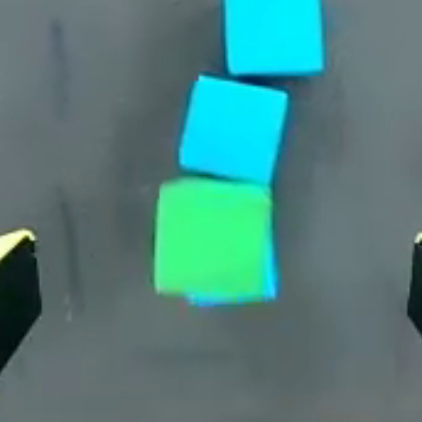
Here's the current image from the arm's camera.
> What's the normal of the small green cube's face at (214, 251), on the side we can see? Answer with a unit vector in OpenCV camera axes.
[-0.12, 0.16, -0.98]
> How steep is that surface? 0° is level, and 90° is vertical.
3°.
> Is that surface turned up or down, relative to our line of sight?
Down.
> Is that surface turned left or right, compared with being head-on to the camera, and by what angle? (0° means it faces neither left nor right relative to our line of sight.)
Left by 6°.
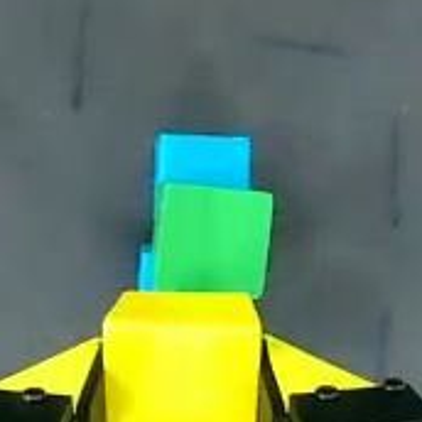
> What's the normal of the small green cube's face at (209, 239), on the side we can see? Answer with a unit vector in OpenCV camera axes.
[0.12, 0.08, -0.99]
